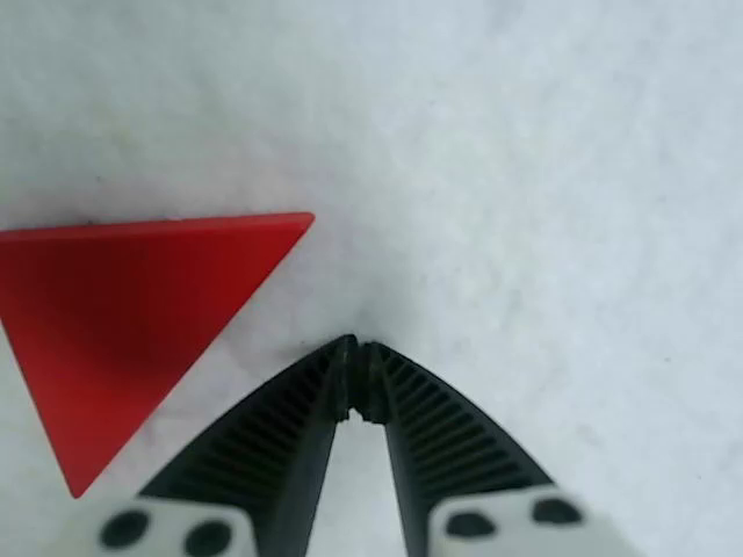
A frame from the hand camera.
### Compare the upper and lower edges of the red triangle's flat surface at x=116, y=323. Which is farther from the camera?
lower

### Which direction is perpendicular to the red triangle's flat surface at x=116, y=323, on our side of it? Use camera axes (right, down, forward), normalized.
x=-0.03, y=0.42, z=-0.91

